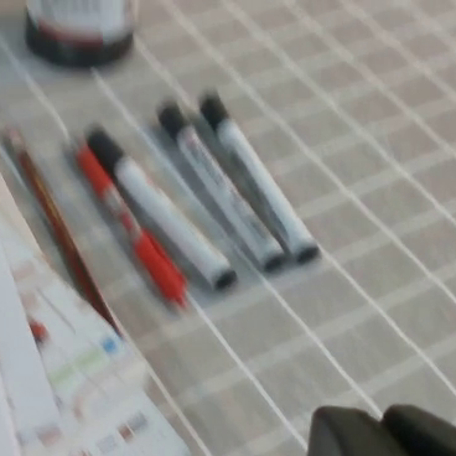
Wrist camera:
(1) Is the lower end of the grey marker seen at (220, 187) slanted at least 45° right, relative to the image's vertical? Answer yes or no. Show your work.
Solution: Ends: lower (276, 268); upper (163, 106)
Result: No.
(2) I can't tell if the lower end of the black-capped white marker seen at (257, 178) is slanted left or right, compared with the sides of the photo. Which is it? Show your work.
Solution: Ends: lower (309, 261); upper (205, 94)
Result: Right.
